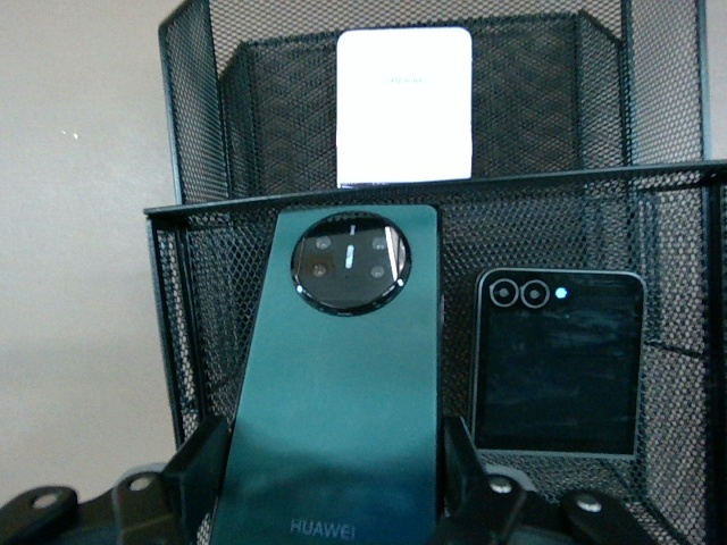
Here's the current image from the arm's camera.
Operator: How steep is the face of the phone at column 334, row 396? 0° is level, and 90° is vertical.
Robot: 27°
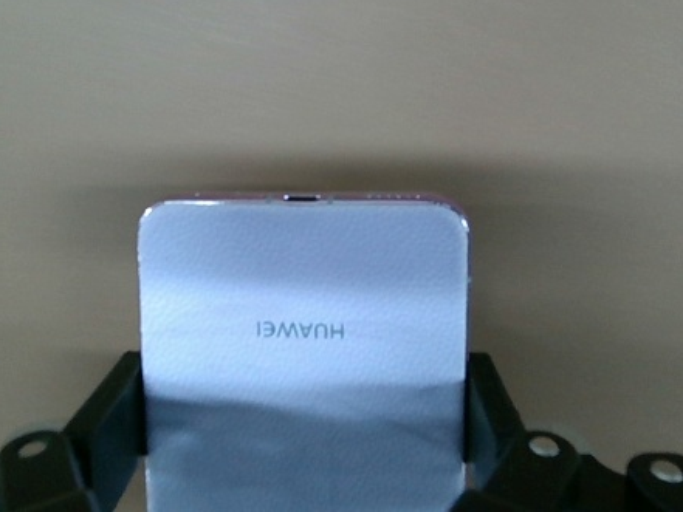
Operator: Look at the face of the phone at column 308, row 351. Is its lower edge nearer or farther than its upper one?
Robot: farther
